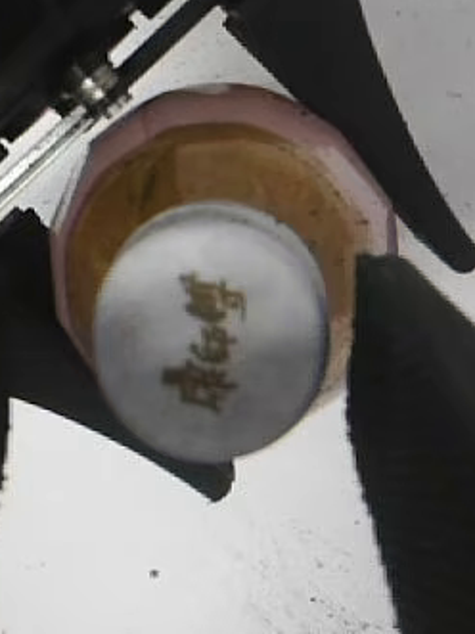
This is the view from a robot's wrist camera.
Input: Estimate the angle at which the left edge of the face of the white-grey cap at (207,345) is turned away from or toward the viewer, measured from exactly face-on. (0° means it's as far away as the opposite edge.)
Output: 3 degrees away from the viewer
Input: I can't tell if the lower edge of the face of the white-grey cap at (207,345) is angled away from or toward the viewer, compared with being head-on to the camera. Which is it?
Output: away from the viewer
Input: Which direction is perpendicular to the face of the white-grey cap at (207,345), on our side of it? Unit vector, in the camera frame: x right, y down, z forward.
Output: x=-0.01, y=0.18, z=-0.98
